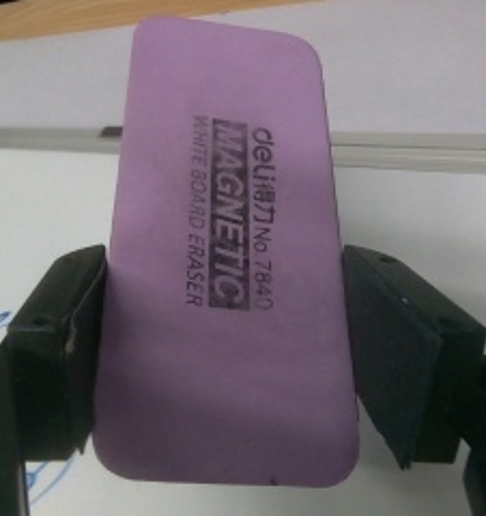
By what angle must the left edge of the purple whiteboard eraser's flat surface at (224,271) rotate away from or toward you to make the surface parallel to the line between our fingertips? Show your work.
Normal (right, down, forward): [0.19, -0.31, -0.93]
Line between the fingertips: [0.99, 0.01, 0.15]
Result: turn it 3 degrees away from me

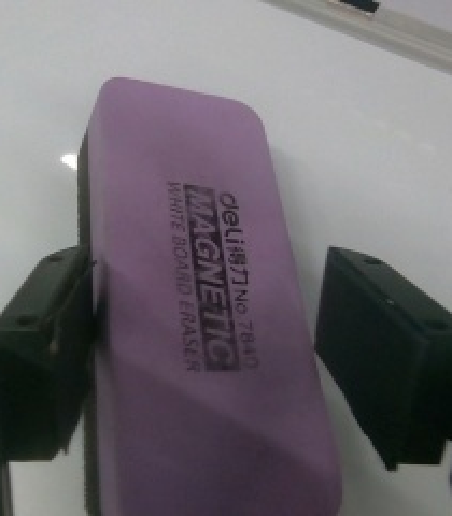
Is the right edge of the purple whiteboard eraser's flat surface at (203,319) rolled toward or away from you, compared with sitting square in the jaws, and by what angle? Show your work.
Normal (right, down, forward): [0.29, -0.47, -0.83]
Line between the fingertips: [0.99, 0.01, 0.14]
Result: 9 degrees away from me

